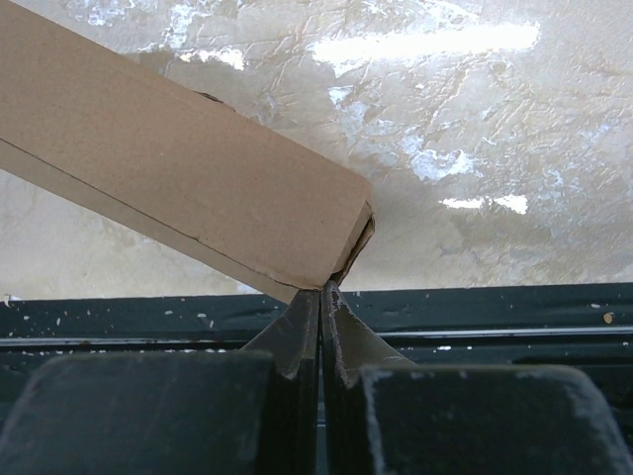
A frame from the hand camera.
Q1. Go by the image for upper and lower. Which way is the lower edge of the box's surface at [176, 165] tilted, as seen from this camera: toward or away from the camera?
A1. Toward

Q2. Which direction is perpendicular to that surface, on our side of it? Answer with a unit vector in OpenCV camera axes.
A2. (0.16, -0.24, -0.96)

